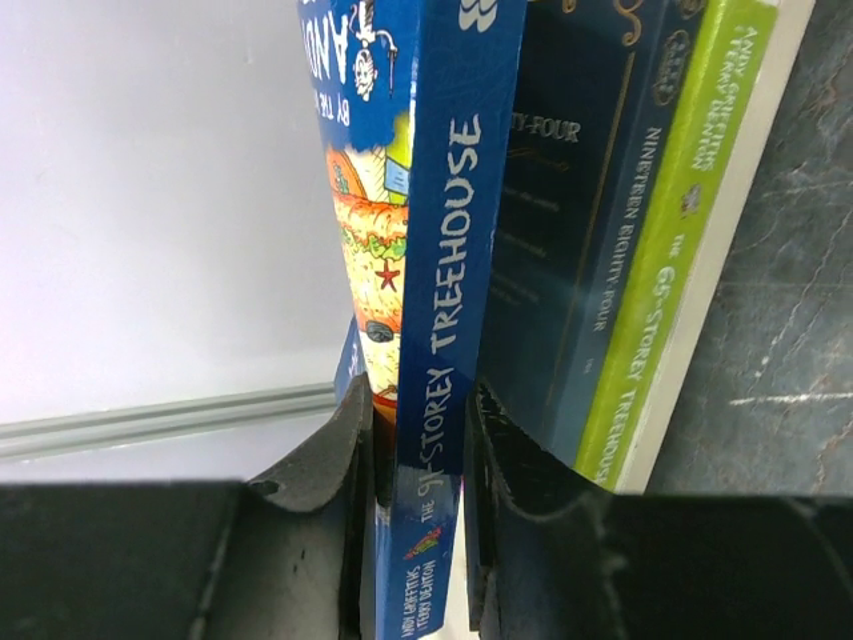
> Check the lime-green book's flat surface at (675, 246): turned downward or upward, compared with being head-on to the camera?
downward
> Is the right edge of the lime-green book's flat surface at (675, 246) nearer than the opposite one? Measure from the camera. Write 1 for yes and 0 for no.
0
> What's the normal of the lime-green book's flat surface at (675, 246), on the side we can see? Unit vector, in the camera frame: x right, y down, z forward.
(0.37, 0.42, -0.83)
